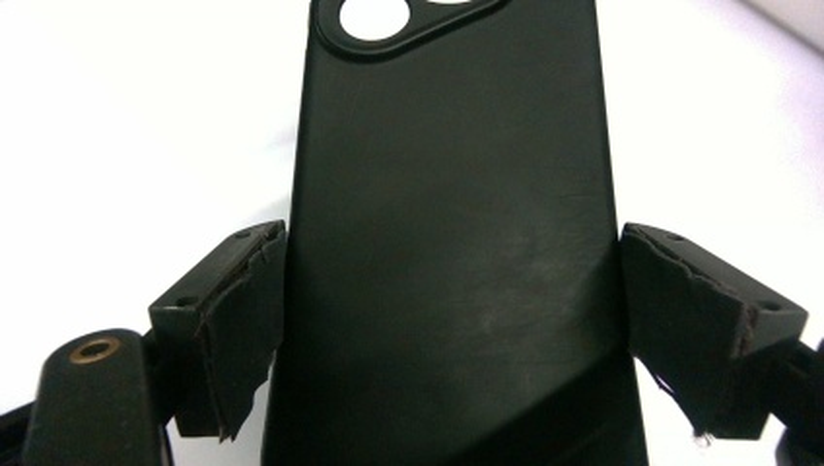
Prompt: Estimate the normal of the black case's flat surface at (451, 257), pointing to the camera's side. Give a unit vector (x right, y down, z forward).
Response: x=0.00, y=-0.25, z=-0.97

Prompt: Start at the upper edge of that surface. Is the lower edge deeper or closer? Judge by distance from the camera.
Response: Closer

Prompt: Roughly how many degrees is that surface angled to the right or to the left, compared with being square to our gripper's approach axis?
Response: 0°

